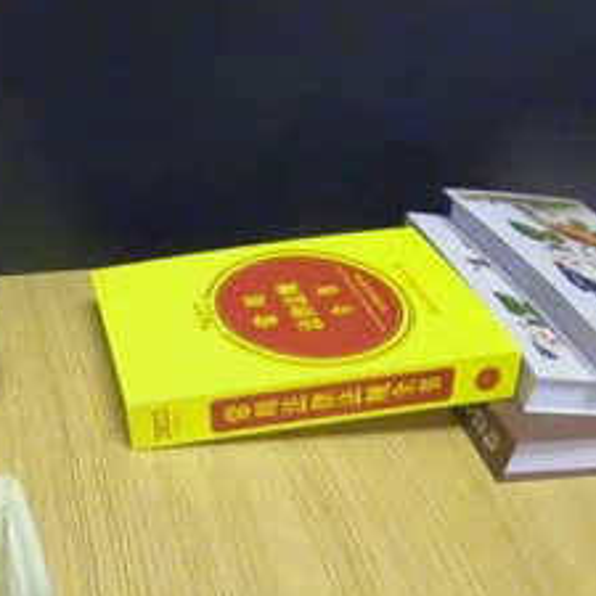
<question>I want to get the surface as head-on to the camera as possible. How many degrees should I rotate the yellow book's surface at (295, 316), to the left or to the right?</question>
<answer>turn it 2° to the right</answer>
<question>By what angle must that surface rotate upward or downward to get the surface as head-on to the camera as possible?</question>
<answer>turn it 56° downward</answer>
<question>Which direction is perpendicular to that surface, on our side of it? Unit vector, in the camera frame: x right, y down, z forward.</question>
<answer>x=-0.02, y=-0.85, z=-0.53</answer>
